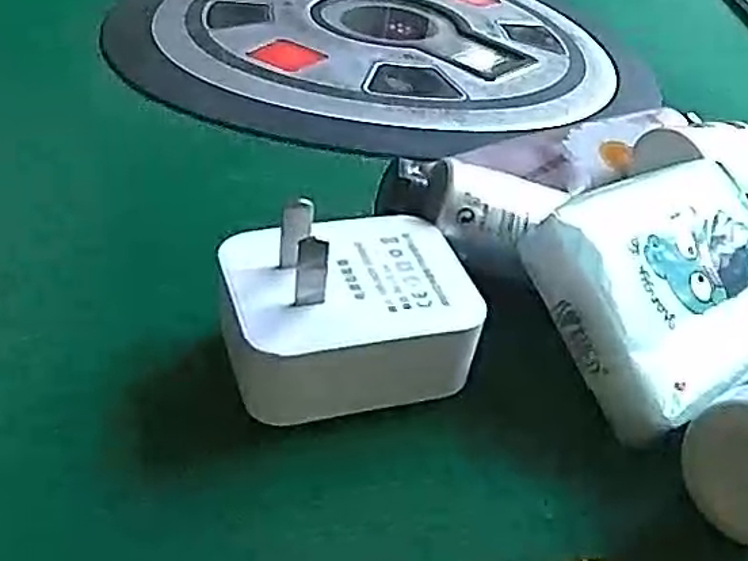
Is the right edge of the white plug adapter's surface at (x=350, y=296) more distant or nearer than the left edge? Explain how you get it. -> Normal (right, down, forward): (0.14, -0.73, -0.66)
Result: More distant.
